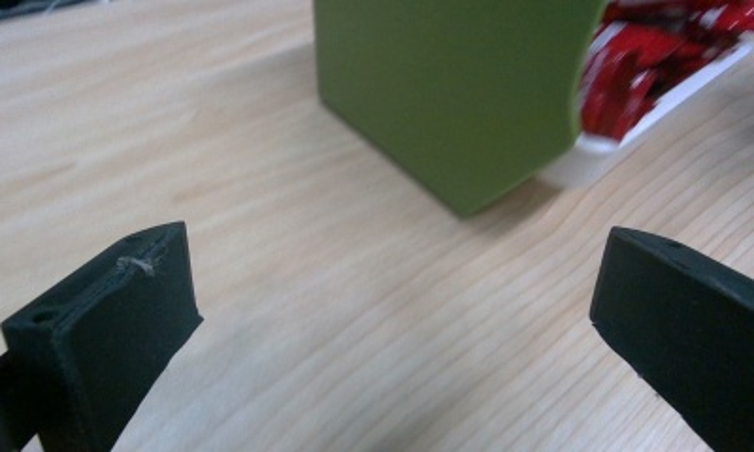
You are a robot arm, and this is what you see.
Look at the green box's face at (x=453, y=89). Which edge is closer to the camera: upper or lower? The upper edge.
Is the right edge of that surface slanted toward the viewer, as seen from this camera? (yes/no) Yes.
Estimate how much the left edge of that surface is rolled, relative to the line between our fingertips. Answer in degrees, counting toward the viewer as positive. -52
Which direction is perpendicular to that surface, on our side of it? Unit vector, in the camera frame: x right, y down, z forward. x=-0.77, y=0.46, z=-0.44
